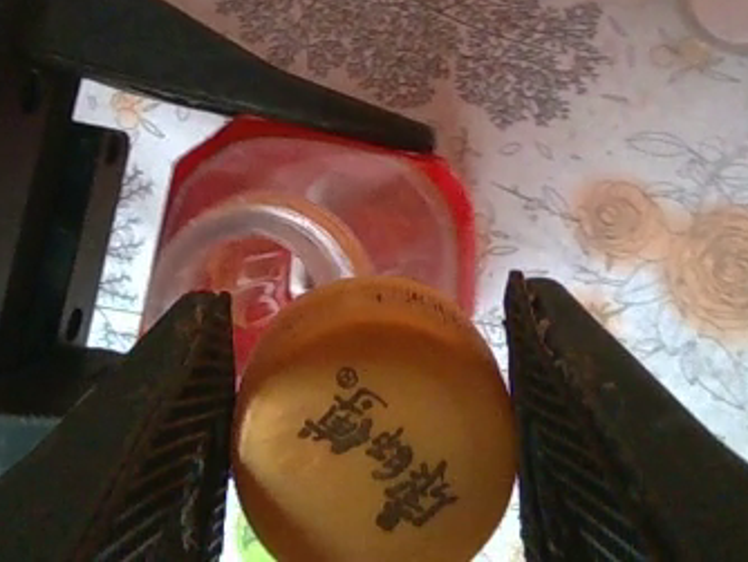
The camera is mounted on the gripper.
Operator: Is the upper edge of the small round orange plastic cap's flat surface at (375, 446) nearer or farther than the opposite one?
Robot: nearer
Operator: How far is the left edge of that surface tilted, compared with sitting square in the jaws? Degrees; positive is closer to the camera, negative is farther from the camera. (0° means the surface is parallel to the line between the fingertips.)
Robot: 3
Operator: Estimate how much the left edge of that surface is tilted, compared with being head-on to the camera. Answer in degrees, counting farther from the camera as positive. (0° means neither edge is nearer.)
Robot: -4
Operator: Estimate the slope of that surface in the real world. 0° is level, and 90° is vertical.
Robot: 14 deg
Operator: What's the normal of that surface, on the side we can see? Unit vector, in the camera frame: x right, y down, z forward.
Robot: x=0.06, y=0.20, z=-0.98
